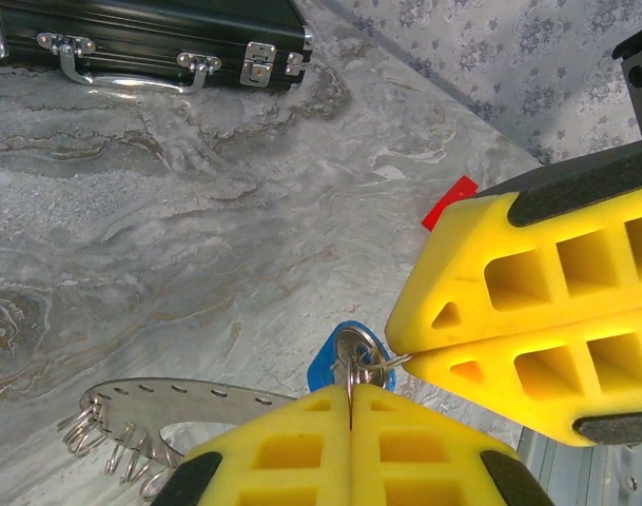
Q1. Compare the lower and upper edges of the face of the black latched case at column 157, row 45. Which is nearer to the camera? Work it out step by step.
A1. Normal (right, down, forward): (0.34, 0.78, -0.53)
Result: upper

